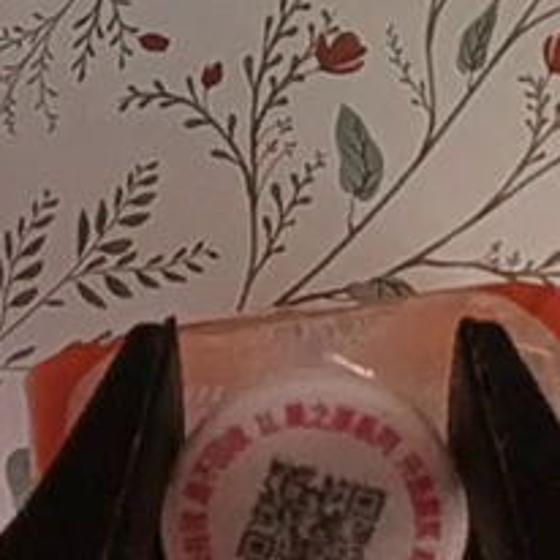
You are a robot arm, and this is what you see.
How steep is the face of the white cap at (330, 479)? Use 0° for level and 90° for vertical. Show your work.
Normal (right, down, forward): x=-0.06, y=-0.20, z=-0.98
Up: x=-0.09, y=-0.09, z=-0.99
Result: 6 deg
